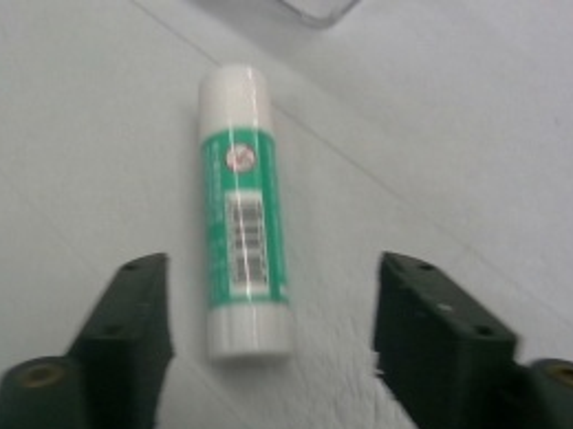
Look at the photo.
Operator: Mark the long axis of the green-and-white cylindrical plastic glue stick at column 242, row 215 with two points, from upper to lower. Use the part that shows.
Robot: column 232, row 66 and column 252, row 357
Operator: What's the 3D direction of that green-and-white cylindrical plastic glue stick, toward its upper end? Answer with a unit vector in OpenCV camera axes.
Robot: [-0.09, -0.95, 0.30]
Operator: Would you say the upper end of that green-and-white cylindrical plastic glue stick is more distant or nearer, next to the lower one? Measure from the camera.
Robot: More distant.
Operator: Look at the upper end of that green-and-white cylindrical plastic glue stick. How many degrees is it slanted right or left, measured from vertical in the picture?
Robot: Left by 4 degrees.
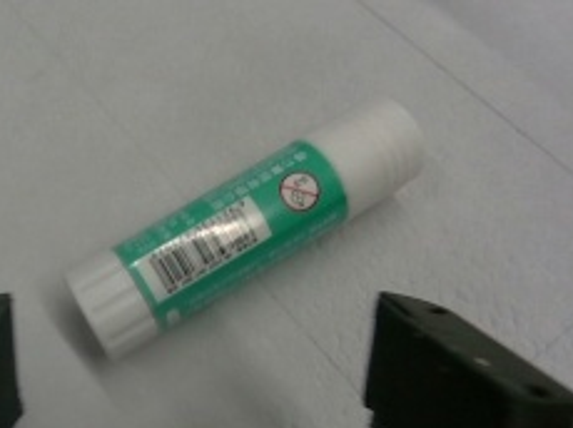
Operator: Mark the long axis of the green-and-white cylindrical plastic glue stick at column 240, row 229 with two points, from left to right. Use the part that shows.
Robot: column 87, row 321 and column 416, row 125
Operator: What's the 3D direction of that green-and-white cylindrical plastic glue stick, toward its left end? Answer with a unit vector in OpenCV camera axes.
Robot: [-0.79, 0.47, -0.40]
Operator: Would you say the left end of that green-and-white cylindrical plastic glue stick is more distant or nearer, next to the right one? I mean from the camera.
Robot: Nearer.
